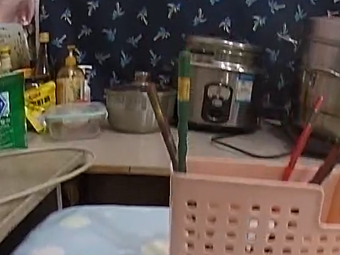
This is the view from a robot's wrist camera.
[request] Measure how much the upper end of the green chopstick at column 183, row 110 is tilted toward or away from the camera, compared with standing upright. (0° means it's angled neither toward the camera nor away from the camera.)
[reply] 8 degrees toward
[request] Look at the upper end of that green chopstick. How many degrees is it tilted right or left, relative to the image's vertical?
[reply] 1 degree right
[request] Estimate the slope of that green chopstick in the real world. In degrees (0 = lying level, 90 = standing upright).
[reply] 82 degrees
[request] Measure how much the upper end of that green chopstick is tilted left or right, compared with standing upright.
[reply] 2 degrees left
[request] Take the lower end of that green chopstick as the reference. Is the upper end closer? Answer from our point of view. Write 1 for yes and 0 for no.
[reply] 1
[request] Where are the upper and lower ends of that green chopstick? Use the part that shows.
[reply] column 184, row 50 and column 182, row 171
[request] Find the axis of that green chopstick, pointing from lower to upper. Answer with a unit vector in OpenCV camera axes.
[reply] [-0.01, -0.94, -0.33]
